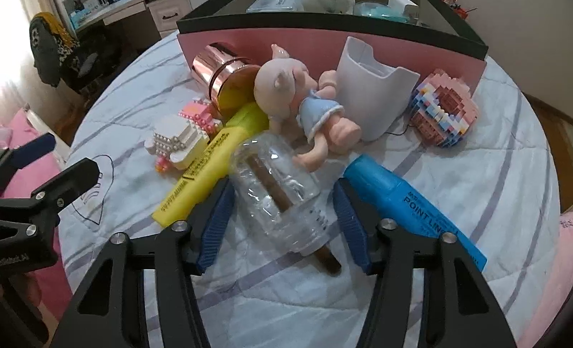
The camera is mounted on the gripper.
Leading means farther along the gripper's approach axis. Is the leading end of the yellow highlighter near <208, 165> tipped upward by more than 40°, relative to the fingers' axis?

no

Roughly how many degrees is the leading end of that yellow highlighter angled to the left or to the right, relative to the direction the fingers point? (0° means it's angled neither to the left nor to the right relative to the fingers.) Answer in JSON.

{"direction": "right", "degrees": 27}

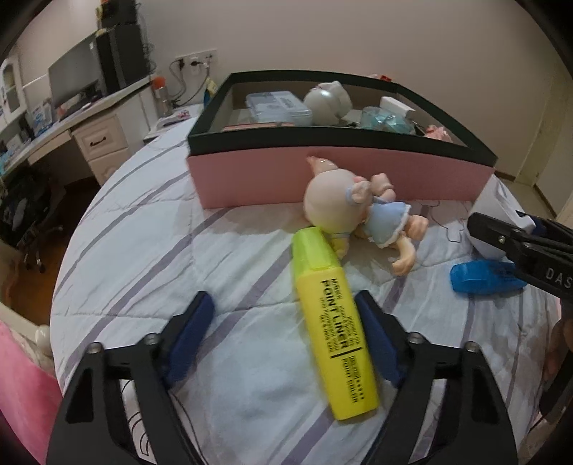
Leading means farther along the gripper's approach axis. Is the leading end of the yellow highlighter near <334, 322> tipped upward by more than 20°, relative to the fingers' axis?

yes

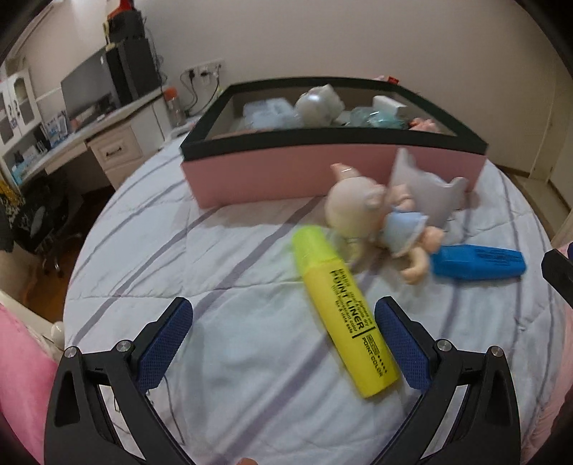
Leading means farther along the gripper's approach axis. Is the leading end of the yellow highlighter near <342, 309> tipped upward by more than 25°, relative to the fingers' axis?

yes

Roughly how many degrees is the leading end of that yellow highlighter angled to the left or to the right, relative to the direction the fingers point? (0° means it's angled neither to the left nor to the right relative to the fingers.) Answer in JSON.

{"direction": "left", "degrees": 23}

